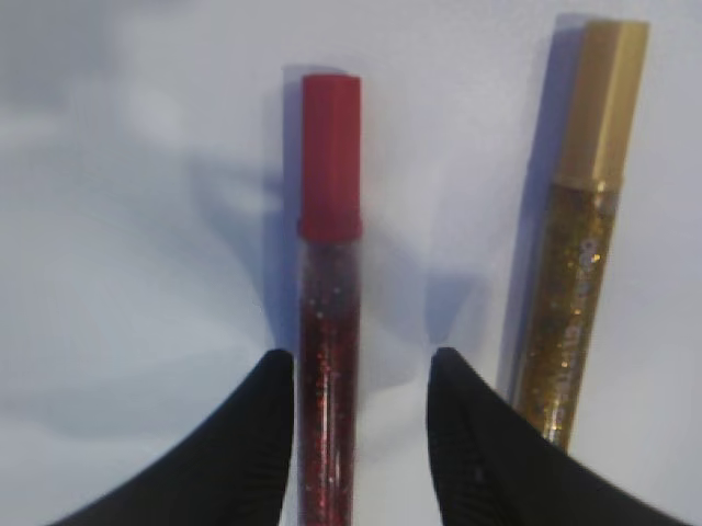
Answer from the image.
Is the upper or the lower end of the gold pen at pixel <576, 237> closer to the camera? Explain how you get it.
Ends: upper <618, 21>; lower <538, 441>
Axis, lower to upper (right, down, forward): x=0.05, y=-0.94, z=-0.35
Result: Upper
